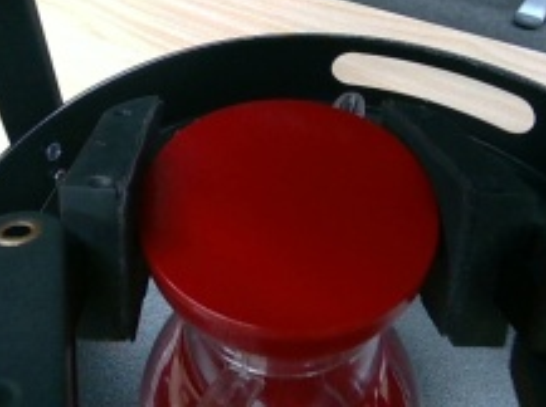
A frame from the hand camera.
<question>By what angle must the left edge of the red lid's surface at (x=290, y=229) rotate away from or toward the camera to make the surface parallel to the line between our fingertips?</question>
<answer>Turn it 1 degree toward the camera</answer>
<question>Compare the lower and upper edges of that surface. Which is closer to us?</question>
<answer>The lower edge</answer>
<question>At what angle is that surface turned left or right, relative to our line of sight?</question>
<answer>6 degrees right</answer>
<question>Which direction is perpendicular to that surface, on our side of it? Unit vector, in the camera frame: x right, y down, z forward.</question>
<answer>x=0.07, y=-0.64, z=-0.77</answer>
